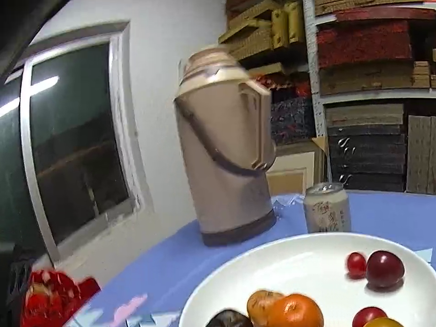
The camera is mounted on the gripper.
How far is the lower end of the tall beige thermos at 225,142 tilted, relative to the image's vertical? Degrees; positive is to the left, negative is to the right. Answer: -4
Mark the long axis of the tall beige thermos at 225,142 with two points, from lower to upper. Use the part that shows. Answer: 238,241 and 223,44
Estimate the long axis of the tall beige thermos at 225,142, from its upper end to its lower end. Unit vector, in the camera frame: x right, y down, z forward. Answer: x=0.16, y=0.99, z=0.04
